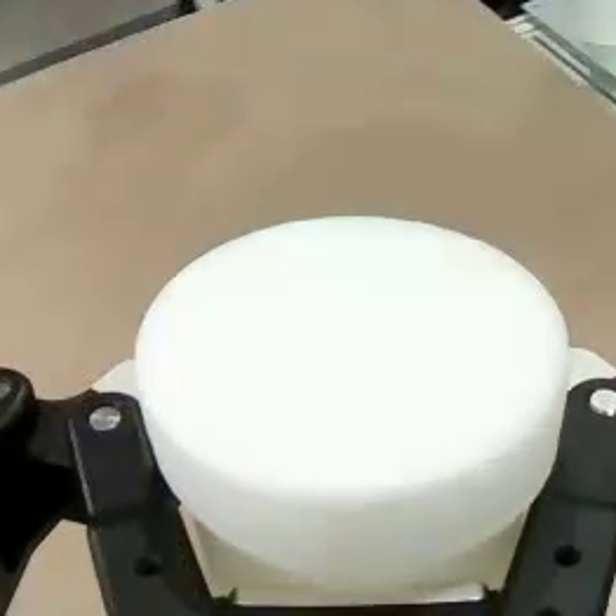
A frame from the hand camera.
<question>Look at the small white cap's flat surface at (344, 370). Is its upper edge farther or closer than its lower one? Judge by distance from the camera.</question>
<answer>Farther</answer>
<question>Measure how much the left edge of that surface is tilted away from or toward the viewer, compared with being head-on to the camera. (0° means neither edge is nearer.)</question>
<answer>9 degrees away</answer>
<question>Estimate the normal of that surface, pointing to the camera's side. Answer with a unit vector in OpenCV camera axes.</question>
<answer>x=-0.13, y=-0.75, z=-0.65</answer>
